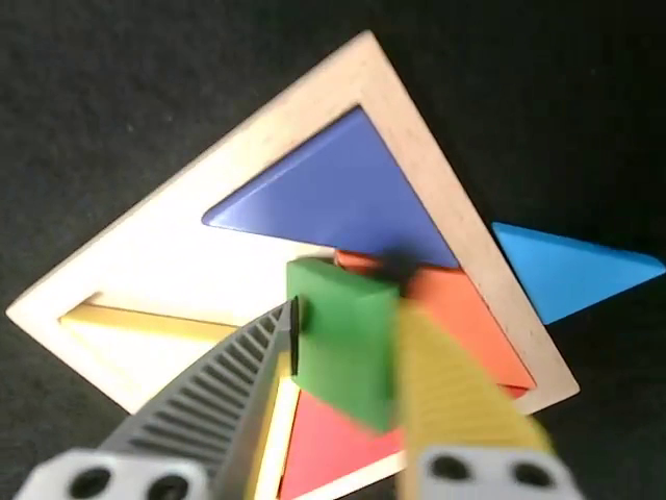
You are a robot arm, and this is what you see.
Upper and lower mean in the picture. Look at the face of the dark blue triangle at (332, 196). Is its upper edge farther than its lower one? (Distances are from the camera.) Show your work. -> Normal (right, down, forward): x=0.02, y=0.52, z=-0.86
Result: No.
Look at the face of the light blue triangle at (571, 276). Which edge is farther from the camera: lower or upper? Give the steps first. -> Normal (right, down, forward): x=0.00, y=0.50, z=-0.87
Result: The lower edge.
